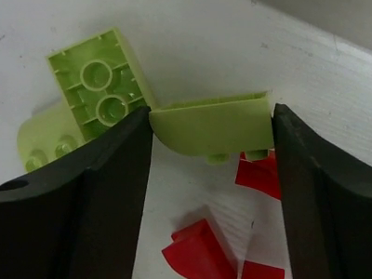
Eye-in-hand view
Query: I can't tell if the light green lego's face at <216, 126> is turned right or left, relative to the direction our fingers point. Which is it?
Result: left
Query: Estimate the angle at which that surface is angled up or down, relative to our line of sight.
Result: down by 24°
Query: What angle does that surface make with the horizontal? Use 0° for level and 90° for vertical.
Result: 14°
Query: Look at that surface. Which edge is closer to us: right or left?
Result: right
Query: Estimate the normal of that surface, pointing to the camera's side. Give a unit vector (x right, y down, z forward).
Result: (-0.22, 0.44, -0.87)
